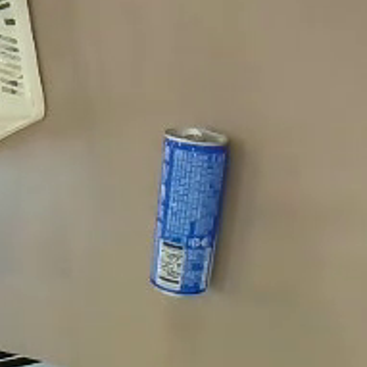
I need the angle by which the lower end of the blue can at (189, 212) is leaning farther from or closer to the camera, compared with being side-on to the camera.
18 deg farther.

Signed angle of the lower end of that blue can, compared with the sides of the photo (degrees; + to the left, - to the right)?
7

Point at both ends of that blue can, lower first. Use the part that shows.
(178, 295) and (199, 128)

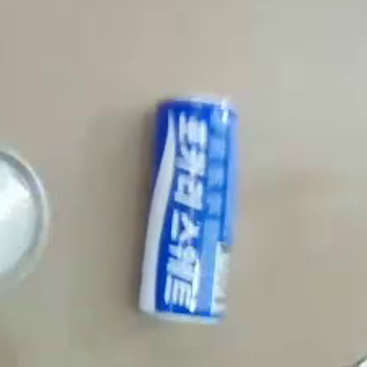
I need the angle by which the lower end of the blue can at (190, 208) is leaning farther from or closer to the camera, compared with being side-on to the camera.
7 deg closer.

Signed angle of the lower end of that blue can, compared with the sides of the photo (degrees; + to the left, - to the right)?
4

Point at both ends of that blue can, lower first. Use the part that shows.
(179, 320) and (196, 96)

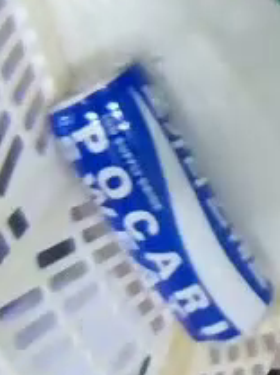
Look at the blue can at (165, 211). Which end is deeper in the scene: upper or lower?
Lower.

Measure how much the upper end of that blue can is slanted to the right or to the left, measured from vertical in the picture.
30 deg left.

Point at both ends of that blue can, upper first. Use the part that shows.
(97, 81) and (244, 334)

